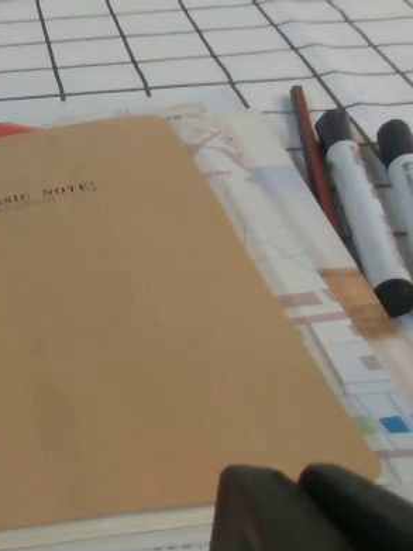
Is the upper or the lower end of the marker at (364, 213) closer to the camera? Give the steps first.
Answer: Ends: upper (327, 112); lower (400, 315)
Axis, lower to upper (right, down, forward): [-0.07, -0.60, 0.80]
Result: lower
